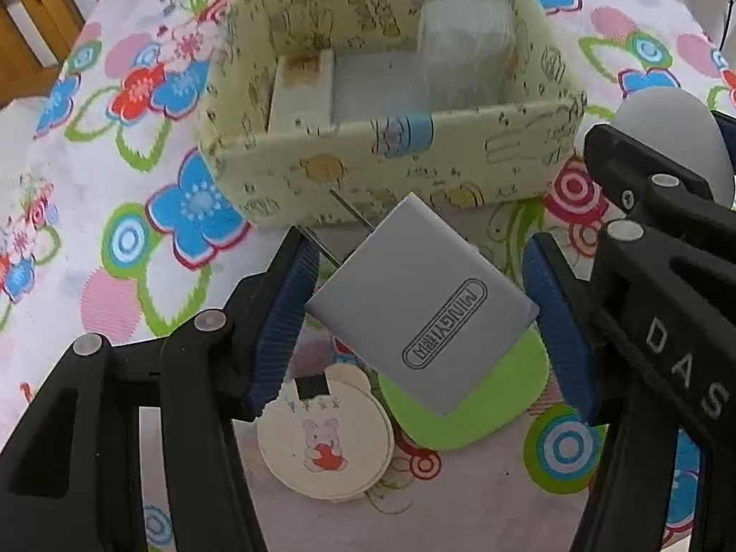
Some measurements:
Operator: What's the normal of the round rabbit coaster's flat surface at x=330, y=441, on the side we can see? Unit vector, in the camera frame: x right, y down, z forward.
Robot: [-0.09, -0.32, -0.94]
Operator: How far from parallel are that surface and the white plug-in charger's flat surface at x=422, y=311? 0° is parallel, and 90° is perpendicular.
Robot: 24 degrees
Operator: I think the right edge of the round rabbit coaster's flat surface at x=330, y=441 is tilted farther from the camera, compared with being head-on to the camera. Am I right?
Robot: no
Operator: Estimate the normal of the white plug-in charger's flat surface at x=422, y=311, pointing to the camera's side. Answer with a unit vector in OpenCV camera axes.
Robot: [-0.02, 0.09, -1.00]
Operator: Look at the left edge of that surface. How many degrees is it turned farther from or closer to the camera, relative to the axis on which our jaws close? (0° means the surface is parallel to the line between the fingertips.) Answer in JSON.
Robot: {"direction": "closer", "degrees": 5}
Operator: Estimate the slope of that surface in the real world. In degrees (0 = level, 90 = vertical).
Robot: 23 degrees
